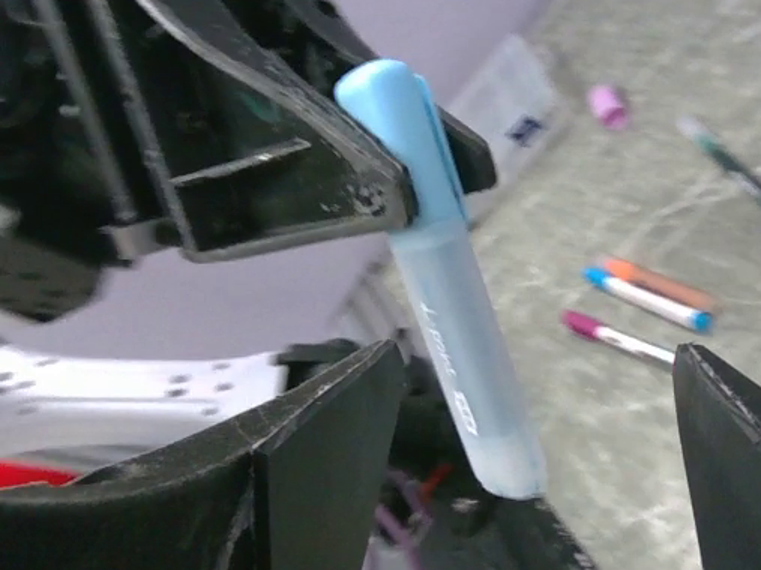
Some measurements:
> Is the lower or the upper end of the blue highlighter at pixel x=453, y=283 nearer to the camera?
upper
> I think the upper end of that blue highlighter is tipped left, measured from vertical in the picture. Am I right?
yes
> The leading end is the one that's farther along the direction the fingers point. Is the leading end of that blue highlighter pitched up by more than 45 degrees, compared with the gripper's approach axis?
yes
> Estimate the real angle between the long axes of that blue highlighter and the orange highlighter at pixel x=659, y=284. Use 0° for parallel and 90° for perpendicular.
77 degrees
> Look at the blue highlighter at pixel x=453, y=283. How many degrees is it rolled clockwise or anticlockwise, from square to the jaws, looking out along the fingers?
anticlockwise by 16 degrees
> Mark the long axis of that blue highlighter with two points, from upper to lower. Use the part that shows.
x=389, y=56 and x=516, y=504
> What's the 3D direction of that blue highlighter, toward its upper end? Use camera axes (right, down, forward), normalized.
x=-0.28, y=-0.95, z=-0.16
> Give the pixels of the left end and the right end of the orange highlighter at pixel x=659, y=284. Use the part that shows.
x=603, y=262 and x=715, y=306
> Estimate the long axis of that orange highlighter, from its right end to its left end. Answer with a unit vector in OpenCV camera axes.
x=-0.37, y=-0.28, z=0.89
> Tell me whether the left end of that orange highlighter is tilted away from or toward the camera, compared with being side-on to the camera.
away
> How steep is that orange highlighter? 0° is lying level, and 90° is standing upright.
1 degree
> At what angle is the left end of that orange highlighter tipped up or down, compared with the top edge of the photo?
up by 22 degrees
